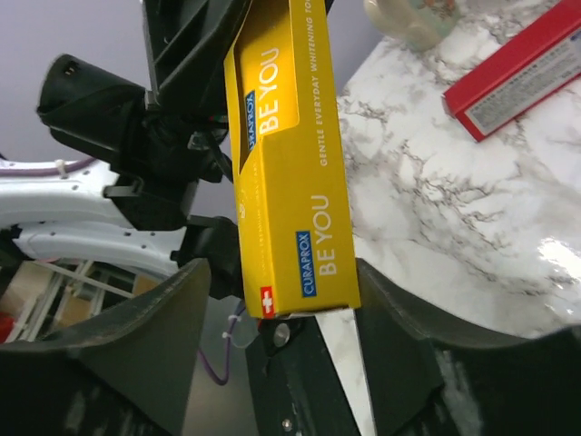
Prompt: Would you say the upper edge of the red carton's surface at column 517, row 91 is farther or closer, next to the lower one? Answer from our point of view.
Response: Closer.

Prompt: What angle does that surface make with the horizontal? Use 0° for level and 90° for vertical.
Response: 87°.

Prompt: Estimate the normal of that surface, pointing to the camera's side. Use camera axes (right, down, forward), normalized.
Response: (-0.04, 0.71, -0.70)

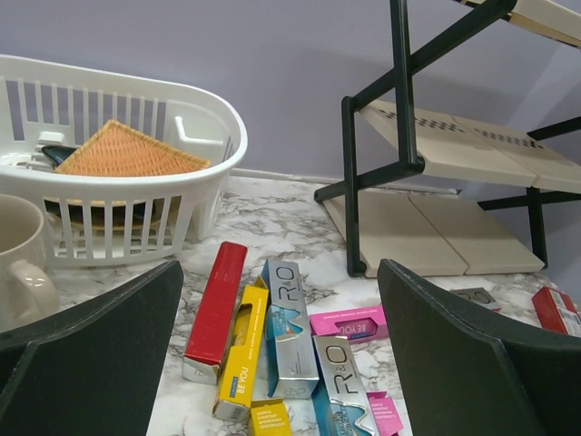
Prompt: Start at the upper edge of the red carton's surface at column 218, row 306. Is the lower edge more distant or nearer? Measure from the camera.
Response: Nearer.

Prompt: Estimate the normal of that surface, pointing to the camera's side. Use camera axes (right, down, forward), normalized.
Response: (0.27, -0.77, -0.58)

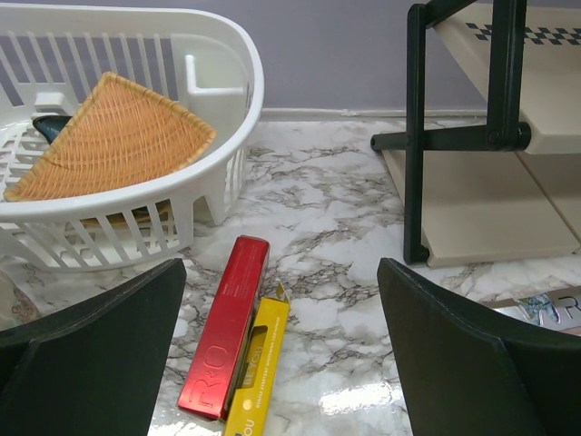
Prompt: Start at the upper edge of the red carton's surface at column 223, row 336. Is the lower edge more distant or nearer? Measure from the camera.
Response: Nearer.

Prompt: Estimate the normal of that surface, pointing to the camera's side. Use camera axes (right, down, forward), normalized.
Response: (0.11, -0.56, -0.82)

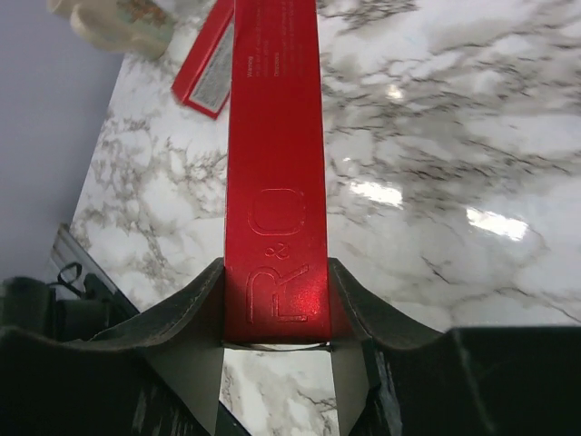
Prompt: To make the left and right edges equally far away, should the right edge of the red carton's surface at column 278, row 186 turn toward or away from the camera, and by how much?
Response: Turn it away from the camera by 4°.

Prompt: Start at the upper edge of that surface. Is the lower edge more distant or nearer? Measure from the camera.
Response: Nearer.

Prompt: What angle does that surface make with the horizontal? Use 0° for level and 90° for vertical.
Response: 37°.

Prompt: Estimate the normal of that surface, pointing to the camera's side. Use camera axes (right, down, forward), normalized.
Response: (-0.04, -0.29, -0.96)

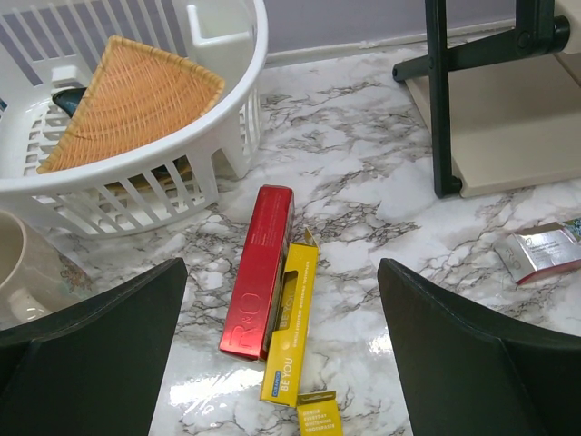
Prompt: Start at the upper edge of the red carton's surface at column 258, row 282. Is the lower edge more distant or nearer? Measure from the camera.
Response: Nearer.

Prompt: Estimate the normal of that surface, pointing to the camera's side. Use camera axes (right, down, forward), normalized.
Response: (-0.04, -0.46, -0.89)

